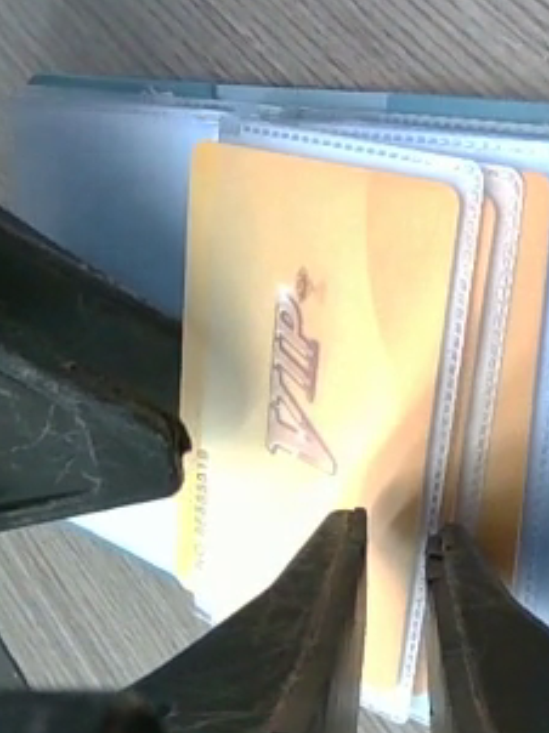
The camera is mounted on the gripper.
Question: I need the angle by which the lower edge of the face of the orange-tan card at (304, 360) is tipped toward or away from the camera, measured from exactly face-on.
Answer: 10 degrees away from the camera

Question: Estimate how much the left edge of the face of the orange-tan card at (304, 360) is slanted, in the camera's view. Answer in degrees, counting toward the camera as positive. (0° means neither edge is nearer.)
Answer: -42

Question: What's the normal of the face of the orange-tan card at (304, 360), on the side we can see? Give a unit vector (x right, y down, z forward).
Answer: x=-0.69, y=0.14, z=-0.71

